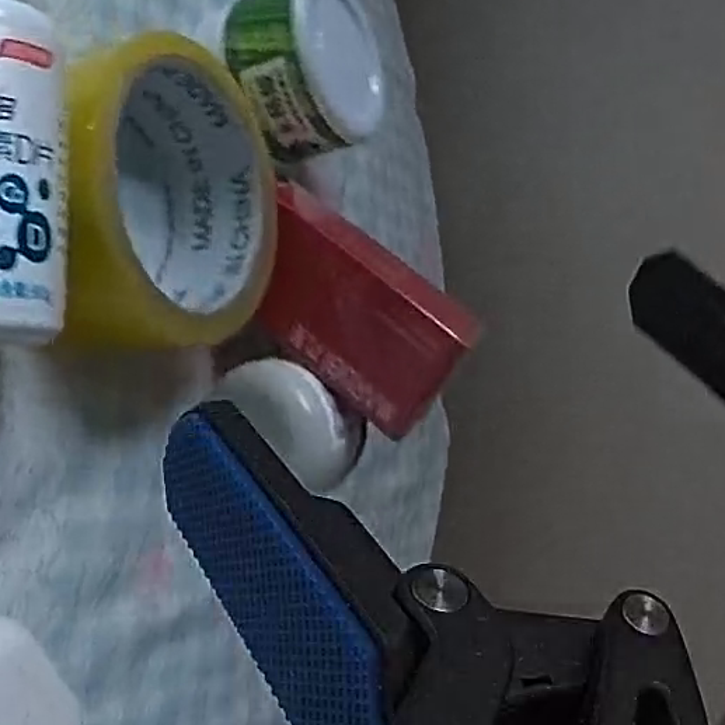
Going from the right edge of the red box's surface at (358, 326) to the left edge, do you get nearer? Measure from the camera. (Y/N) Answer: N
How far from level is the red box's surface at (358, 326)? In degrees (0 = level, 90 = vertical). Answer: 83°
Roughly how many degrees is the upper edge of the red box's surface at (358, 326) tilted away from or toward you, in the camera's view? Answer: 13° toward me
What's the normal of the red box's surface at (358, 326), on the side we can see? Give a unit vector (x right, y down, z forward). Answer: x=-0.31, y=0.24, z=-0.92
